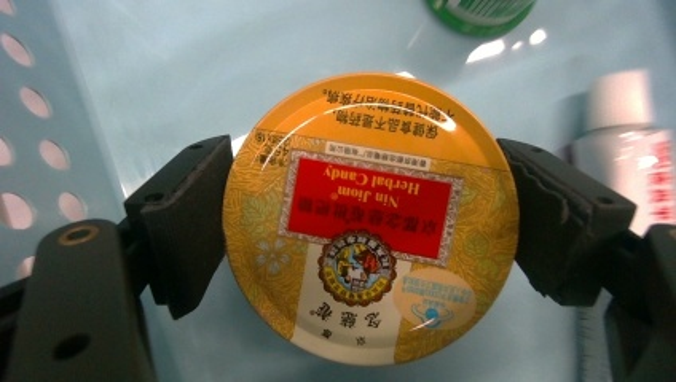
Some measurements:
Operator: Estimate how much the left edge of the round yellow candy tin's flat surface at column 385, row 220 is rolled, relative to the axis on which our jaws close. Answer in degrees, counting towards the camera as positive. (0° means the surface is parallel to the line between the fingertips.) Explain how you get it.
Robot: Normal (right, down, forward): (-0.06, -0.01, -1.00)
Line between the fingertips: (1.00, 0.00, 0.00)
Result: -4
